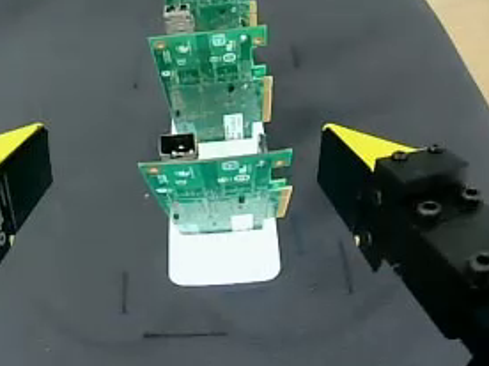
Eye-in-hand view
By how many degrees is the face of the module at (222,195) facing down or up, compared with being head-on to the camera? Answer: down by 69 degrees
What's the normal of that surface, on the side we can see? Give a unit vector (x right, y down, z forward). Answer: [0.09, 0.92, -0.39]
